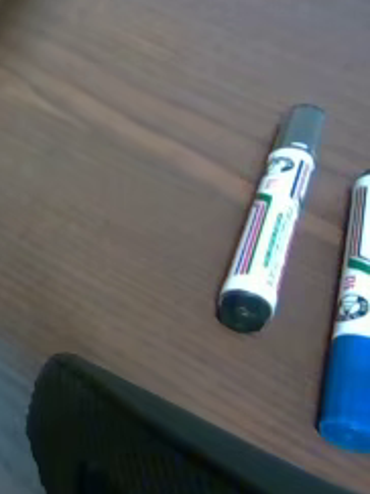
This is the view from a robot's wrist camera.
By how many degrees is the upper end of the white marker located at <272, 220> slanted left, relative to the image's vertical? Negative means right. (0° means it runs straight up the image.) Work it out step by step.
Ends: upper <307, 105>; lower <238, 331>
Result: -17
